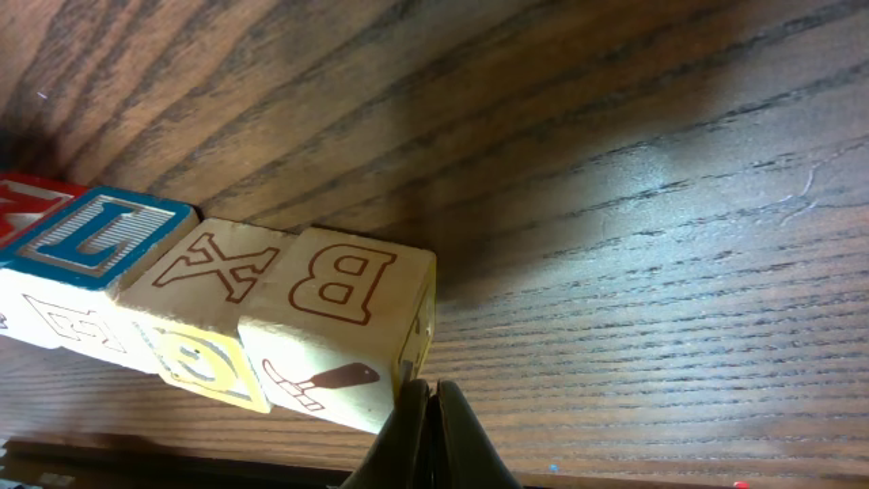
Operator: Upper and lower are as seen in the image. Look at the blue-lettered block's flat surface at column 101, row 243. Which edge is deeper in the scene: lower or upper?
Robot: the upper edge
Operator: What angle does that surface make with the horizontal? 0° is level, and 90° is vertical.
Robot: 88°
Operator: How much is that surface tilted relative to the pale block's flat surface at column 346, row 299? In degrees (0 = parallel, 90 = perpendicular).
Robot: 1°
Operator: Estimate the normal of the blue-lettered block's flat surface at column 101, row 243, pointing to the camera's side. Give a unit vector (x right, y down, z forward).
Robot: (0.04, -0.72, -0.69)
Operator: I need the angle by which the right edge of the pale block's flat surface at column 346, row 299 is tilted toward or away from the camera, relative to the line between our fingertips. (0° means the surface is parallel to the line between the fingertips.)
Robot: 2° away from the camera
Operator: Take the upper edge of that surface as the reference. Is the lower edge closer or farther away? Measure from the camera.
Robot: closer
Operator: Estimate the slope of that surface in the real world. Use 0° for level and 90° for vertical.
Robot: 89°
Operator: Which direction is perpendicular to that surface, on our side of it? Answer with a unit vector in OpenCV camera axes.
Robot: (0.04, -0.73, -0.68)
